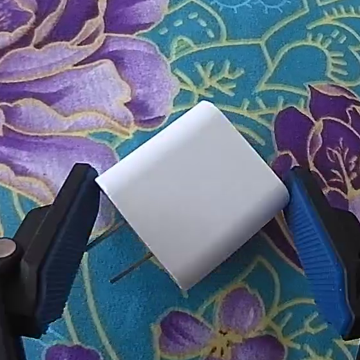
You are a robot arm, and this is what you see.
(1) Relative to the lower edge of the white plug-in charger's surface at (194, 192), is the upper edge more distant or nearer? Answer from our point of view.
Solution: more distant
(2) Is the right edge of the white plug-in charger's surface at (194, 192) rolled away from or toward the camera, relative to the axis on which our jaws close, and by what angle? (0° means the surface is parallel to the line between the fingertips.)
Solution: 5 degrees away
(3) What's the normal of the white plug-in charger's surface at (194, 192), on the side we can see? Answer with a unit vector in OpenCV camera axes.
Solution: x=0.09, y=-0.24, z=-0.97
